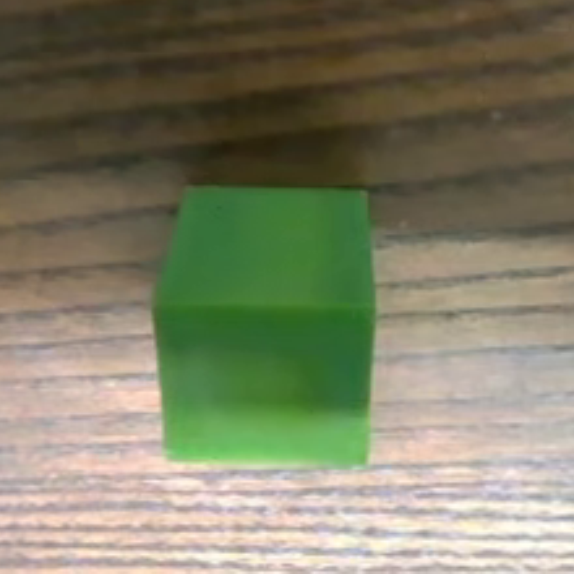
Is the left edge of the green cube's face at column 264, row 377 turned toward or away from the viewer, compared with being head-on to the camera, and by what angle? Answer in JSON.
{"direction": "away", "degrees": 4}
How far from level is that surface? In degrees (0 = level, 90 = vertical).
4 degrees
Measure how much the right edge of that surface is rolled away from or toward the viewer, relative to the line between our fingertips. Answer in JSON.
{"direction": "none", "degrees": 0}
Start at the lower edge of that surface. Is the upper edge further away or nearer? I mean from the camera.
nearer
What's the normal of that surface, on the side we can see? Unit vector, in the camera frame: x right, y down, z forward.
[-0.04, 0.54, -0.84]
